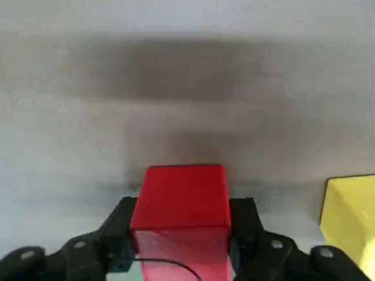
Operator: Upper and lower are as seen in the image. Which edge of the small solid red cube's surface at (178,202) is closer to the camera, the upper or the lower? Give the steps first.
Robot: Normal (right, down, forward): [-0.05, -0.89, -0.46]
Result: The lower edge.
